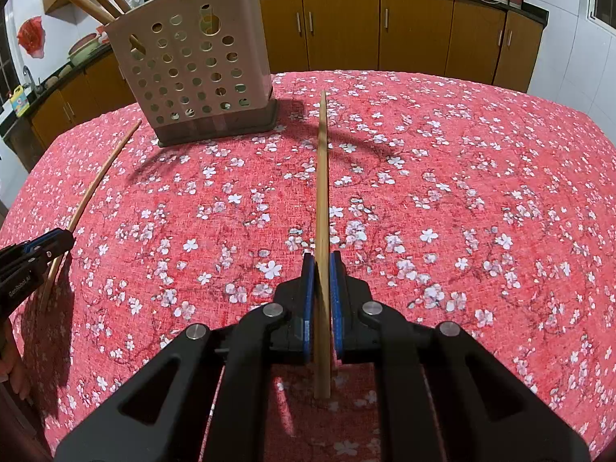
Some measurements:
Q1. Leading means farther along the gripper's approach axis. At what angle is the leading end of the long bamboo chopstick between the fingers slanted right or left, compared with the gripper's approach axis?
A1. 0 deg

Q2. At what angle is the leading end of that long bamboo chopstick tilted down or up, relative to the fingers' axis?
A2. 33 deg up

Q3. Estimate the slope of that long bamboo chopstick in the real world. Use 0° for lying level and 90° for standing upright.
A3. 1 deg

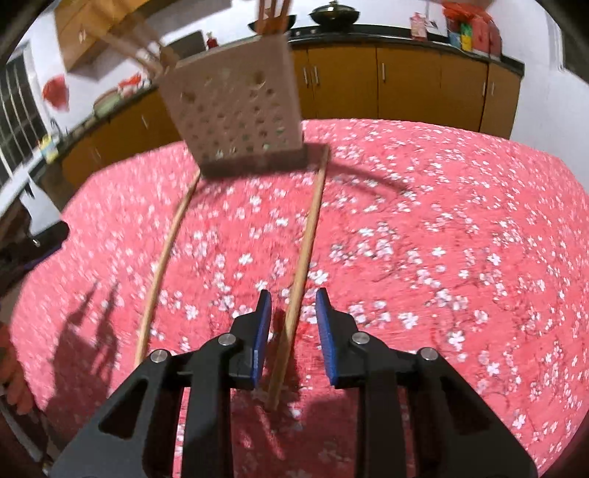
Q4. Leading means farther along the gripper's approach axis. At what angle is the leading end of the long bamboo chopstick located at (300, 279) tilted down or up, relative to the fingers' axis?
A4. 38 deg up

